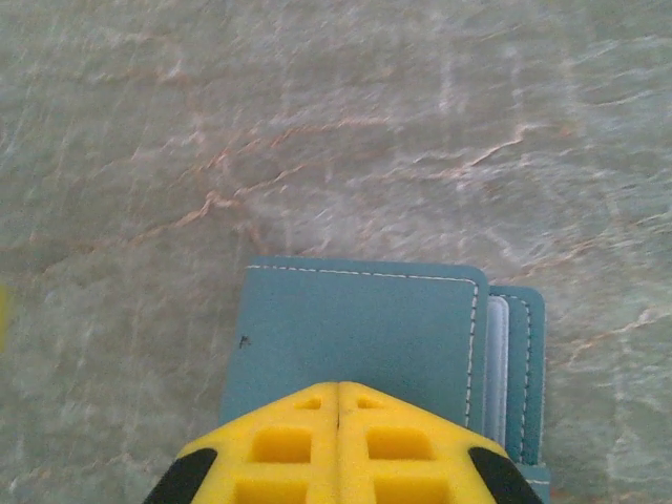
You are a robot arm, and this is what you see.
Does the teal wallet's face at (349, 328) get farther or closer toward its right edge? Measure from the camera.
closer

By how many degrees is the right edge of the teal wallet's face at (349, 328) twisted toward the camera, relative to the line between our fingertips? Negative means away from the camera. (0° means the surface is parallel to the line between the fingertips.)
20

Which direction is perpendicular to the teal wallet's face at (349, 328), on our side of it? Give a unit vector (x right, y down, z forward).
[-0.36, -0.22, -0.91]

